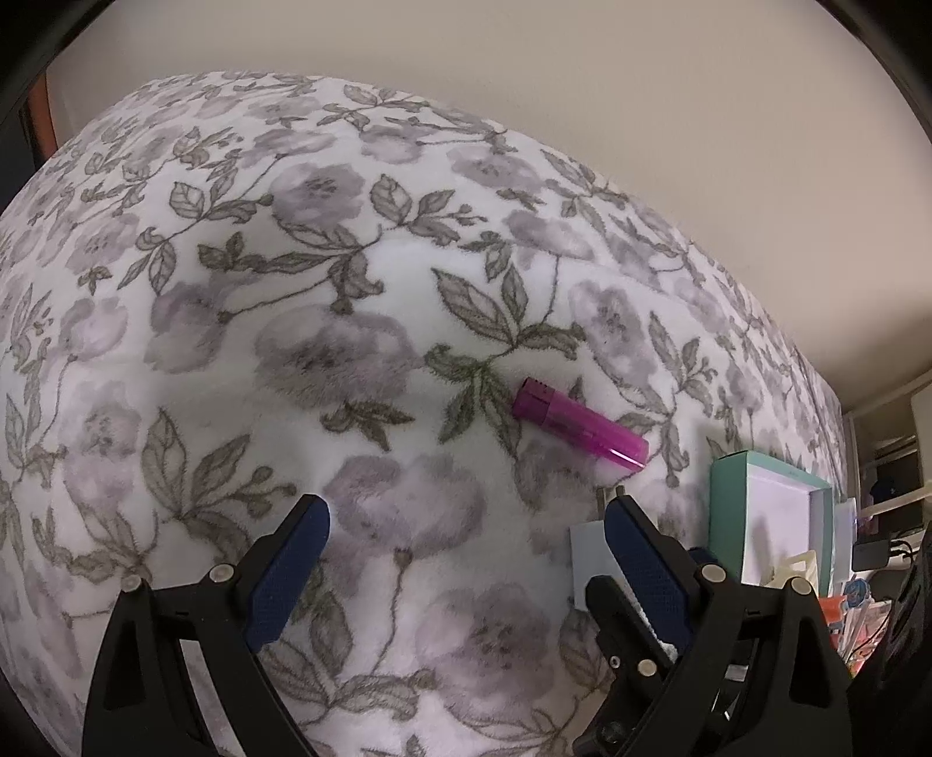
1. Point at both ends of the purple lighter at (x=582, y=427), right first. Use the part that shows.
(x=646, y=461) and (x=517, y=393)
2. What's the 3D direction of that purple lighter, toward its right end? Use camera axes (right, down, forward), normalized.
(0.89, 0.44, 0.09)
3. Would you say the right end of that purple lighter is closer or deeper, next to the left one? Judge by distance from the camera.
deeper
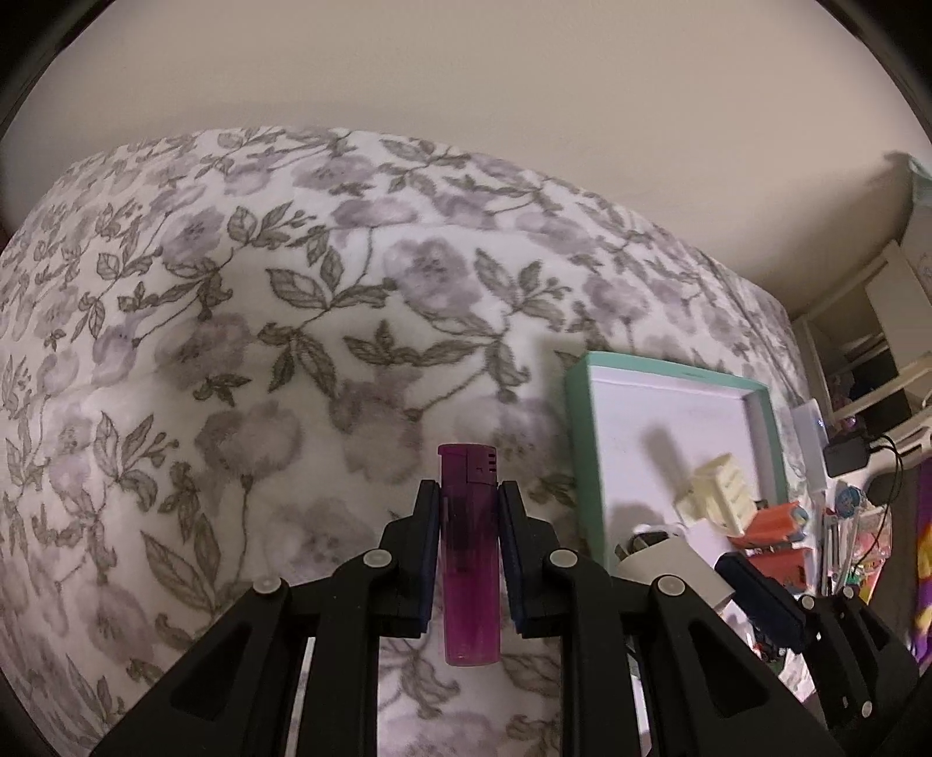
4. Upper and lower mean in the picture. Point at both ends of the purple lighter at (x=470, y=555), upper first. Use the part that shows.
(x=466, y=443) and (x=474, y=665)
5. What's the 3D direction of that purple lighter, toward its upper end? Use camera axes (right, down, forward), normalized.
(-0.03, -0.96, 0.29)
